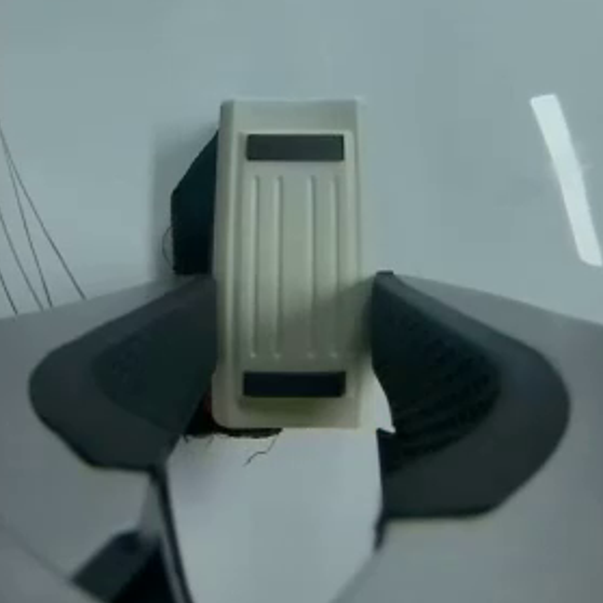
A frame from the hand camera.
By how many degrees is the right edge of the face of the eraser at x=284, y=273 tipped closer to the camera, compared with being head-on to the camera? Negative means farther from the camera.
3

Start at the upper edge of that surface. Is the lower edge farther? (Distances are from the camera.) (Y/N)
Y

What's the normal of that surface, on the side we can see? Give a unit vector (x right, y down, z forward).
[0.00, 0.25, -0.97]

